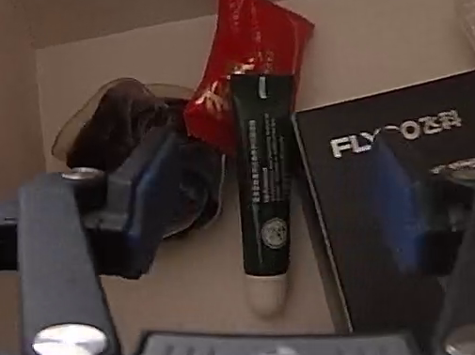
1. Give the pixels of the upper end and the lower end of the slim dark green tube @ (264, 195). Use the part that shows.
(260, 73) and (269, 316)
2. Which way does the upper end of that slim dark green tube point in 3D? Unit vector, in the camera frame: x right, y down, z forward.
[-0.03, -1.00, -0.06]
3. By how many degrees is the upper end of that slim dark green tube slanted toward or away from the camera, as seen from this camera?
5° toward
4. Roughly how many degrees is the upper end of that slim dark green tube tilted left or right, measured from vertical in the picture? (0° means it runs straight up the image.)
2° left
